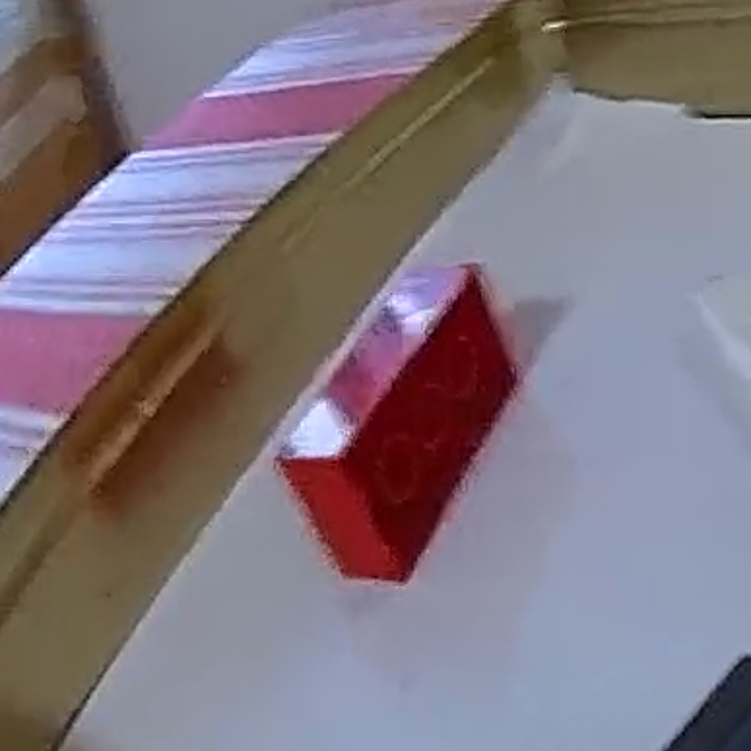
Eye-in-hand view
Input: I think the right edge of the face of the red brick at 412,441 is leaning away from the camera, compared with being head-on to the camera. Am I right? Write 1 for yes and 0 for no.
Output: 1
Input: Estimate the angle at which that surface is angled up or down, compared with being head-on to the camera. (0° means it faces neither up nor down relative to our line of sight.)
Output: up by 1°
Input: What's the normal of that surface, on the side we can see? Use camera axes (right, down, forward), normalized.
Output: (0.72, -0.03, -0.69)
